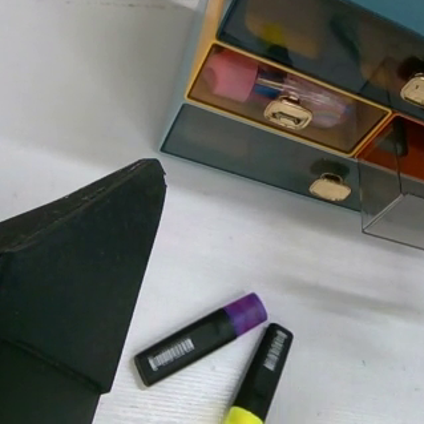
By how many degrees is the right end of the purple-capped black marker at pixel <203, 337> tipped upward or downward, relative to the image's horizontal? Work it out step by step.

Ends: right <263, 305>; left <138, 372>
Result: Upward by 28°

